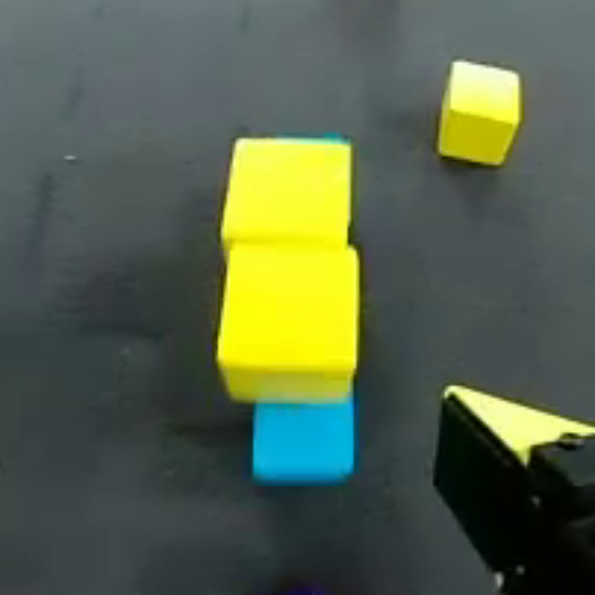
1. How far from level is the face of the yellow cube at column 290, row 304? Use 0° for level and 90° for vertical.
2°
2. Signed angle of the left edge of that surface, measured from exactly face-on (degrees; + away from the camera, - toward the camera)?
-3
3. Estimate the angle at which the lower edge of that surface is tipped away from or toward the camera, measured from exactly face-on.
toward the camera by 23°
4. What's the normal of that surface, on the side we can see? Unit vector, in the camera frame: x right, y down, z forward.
(0.06, -0.40, -0.91)
